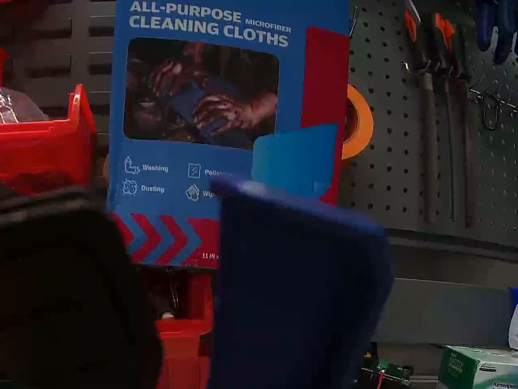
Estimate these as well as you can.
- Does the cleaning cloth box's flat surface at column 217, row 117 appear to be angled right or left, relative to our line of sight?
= Right
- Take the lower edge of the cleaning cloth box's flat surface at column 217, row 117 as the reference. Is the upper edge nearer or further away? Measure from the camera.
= Further away
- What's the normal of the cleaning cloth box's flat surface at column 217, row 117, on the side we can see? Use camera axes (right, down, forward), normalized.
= [0.30, -0.13, -0.95]
